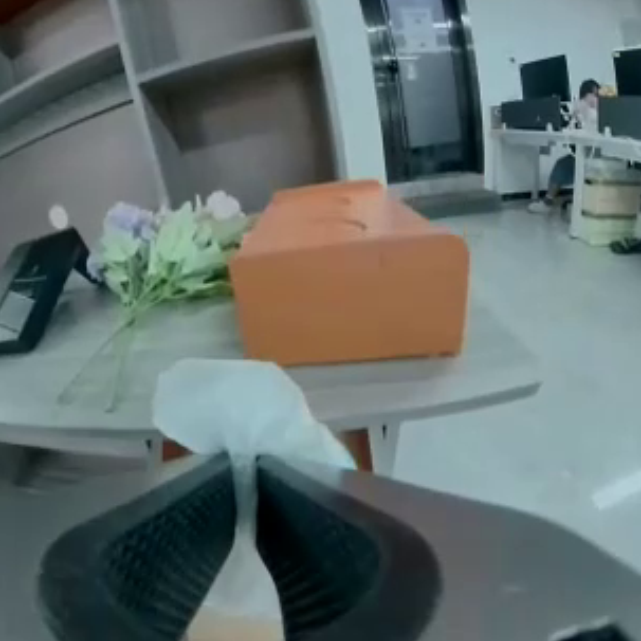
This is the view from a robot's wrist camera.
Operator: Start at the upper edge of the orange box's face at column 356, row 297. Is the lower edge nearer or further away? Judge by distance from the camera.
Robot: Further away.
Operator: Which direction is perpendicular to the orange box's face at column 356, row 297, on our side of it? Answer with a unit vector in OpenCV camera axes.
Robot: x=-0.01, y=0.47, z=-0.88
